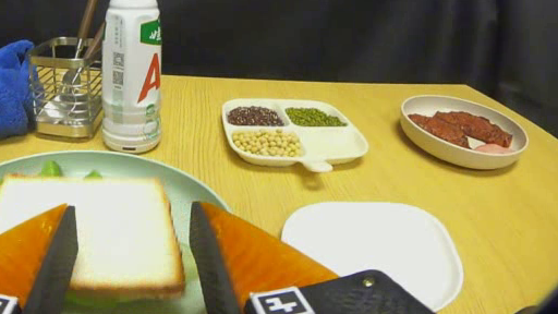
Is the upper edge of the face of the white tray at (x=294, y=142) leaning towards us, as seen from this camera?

no

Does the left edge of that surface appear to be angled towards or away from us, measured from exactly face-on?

towards

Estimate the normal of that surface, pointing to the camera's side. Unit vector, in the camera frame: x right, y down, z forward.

[0.21, -0.82, -0.54]

